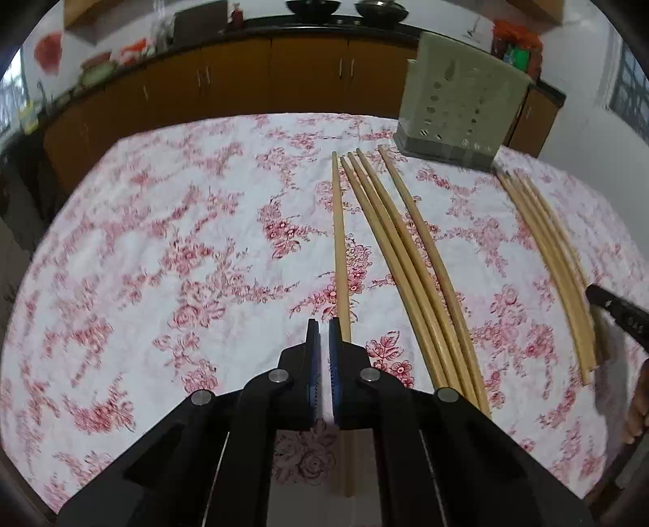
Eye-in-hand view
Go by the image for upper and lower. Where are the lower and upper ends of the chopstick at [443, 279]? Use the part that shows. [484, 419] and [378, 146]
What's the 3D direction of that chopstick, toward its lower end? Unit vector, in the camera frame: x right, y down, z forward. [0.13, 0.82, -0.56]
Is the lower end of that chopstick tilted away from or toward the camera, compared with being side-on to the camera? Toward.
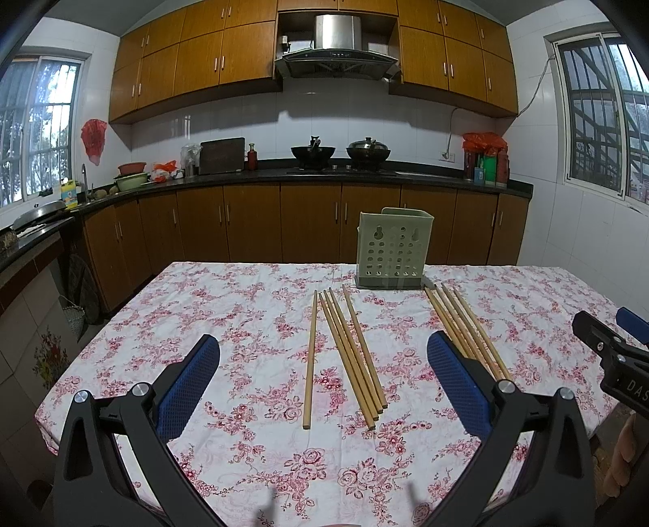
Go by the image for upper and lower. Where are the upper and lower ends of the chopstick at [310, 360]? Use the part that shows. [315, 290] and [306, 429]
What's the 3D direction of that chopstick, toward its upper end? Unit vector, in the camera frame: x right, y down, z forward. [0.01, -0.41, 0.91]
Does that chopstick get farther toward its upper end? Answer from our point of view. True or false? True.
